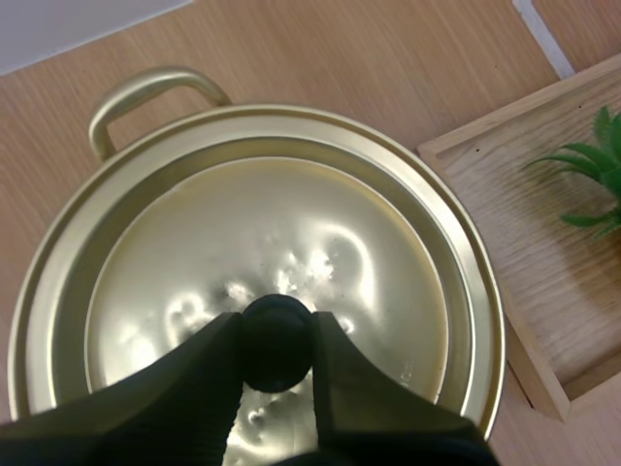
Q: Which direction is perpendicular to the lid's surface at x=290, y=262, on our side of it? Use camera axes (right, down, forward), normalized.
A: x=0.06, y=-0.05, z=-1.00
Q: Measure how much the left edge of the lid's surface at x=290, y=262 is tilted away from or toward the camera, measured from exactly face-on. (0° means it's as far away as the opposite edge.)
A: 1 deg toward the camera.
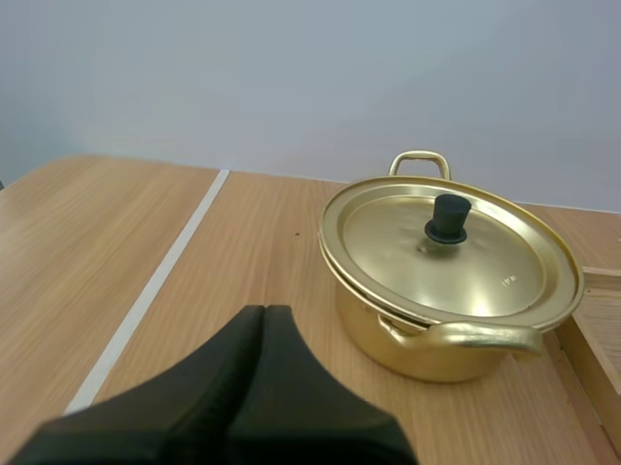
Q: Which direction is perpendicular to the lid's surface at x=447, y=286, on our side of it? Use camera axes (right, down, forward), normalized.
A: x=0.06, y=-0.81, z=-0.58
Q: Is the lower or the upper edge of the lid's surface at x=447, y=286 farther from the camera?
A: The upper edge.
